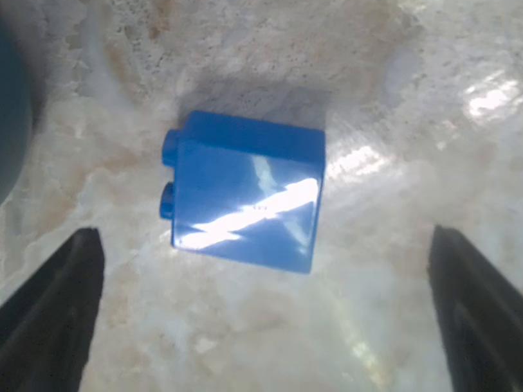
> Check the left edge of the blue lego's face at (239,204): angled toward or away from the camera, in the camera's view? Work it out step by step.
Normal (right, down, forward): x=-0.13, y=0.55, z=-0.82
Result: away
